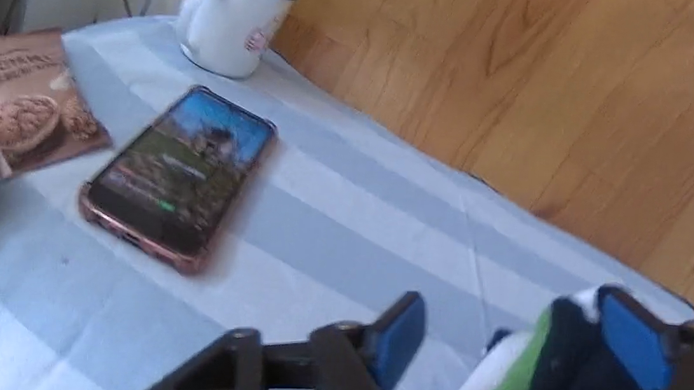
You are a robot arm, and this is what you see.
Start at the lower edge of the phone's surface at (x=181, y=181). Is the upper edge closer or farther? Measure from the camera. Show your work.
Normal (right, down, forward): (0.41, -0.76, -0.51)
Result: farther
